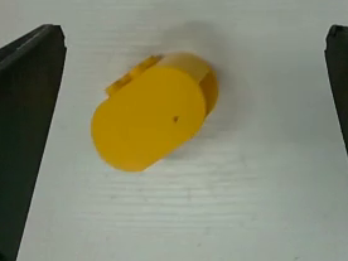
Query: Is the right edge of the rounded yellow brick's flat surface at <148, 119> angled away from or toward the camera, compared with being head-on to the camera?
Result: Toward the camera
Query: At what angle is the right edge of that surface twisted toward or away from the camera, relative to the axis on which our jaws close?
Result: 15° toward the camera
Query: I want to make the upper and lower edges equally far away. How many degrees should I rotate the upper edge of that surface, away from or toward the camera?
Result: Turn it 20° away from the camera
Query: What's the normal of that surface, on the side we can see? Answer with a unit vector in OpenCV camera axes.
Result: [-0.31, 0.34, -0.89]
